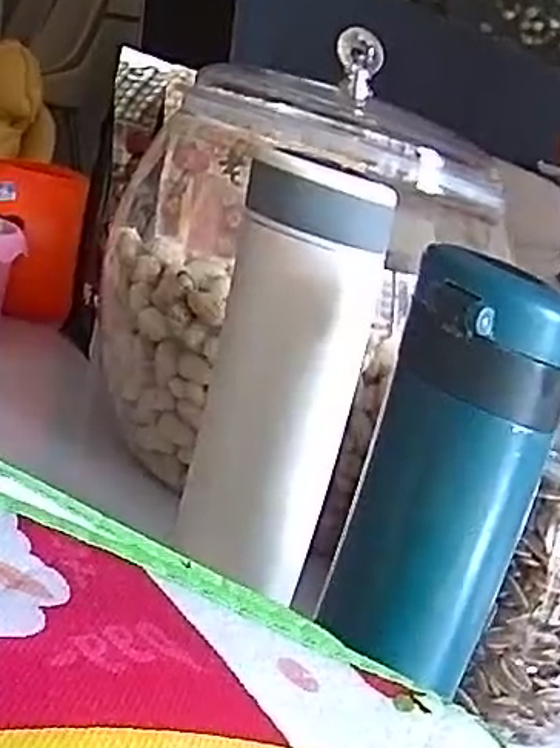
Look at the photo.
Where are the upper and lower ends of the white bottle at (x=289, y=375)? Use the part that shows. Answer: (x=326, y=163) and (x=236, y=585)
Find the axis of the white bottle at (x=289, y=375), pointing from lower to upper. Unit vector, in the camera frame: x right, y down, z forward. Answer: (0.25, -0.94, -0.22)
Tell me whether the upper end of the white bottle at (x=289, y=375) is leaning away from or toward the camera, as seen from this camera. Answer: Toward.
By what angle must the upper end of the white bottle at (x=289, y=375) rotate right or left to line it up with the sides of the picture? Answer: Turn it left by 12°.
